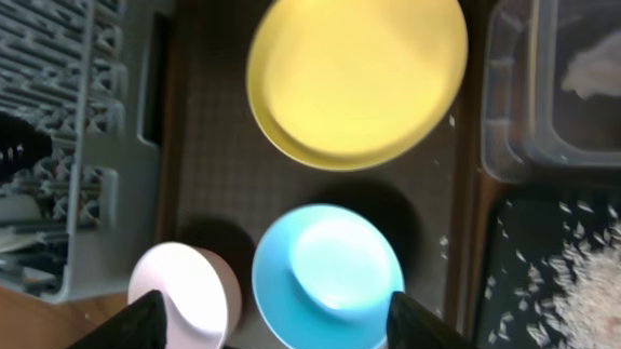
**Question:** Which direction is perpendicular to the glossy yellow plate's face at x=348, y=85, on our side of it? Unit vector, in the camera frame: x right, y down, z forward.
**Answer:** (-0.33, -0.09, -0.94)

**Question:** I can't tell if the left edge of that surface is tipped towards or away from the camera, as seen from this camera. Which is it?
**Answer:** away

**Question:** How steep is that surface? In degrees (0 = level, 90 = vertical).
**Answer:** 1°

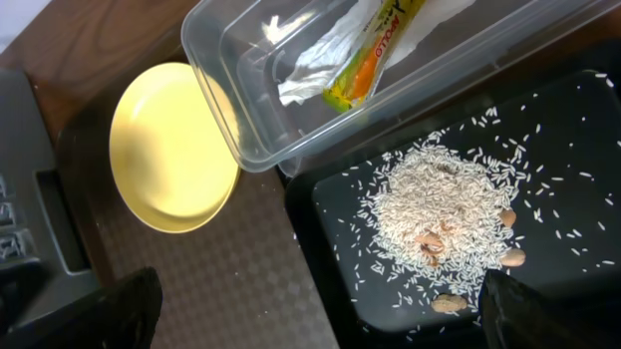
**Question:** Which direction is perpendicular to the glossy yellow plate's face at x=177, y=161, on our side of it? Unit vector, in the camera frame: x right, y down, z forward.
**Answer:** (-0.36, 0.04, -0.93)

